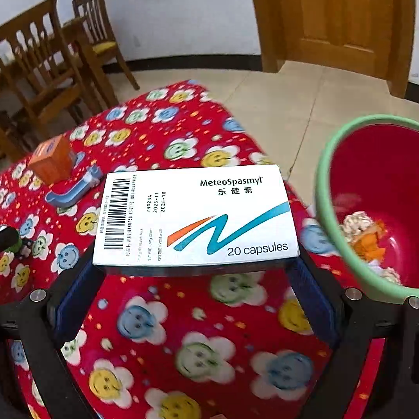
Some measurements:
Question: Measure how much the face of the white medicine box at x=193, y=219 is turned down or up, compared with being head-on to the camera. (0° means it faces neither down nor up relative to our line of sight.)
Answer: Up by 26°

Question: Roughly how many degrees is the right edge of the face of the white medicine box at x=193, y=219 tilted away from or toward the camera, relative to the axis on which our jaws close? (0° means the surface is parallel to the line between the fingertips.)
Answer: Toward the camera by 2°

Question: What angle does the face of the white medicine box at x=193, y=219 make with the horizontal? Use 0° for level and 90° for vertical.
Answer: 15°

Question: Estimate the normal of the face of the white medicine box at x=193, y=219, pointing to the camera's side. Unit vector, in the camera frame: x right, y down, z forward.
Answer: [0.02, -0.47, -0.88]

